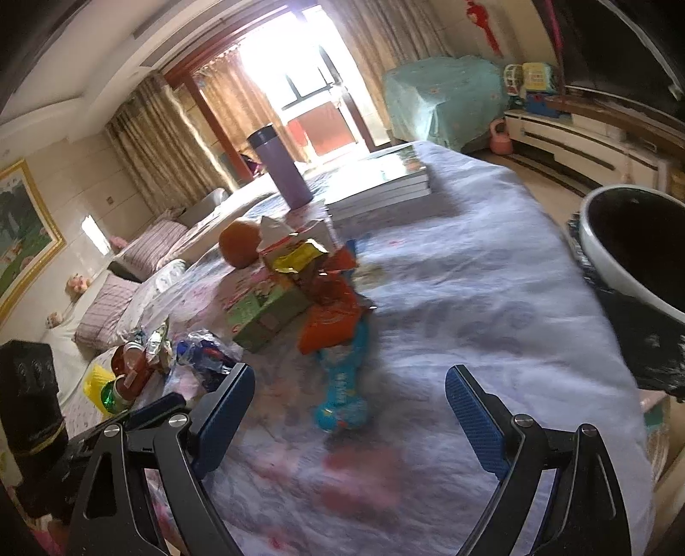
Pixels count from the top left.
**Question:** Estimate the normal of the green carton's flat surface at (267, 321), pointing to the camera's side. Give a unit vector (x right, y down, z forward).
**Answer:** x=0.40, y=0.12, z=-0.91

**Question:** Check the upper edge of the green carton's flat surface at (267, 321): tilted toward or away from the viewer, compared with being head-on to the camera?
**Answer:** Toward

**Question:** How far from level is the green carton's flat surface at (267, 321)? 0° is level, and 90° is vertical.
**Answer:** 76 degrees

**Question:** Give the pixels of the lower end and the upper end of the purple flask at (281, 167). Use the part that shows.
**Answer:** (302, 206) and (260, 128)

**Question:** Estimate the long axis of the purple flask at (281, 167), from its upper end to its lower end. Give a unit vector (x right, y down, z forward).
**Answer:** x=0.40, y=0.75, z=0.53

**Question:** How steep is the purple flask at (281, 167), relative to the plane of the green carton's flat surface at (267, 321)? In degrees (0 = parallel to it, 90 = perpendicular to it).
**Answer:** 13 degrees

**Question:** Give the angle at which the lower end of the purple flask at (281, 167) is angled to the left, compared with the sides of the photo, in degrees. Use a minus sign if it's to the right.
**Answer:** -28

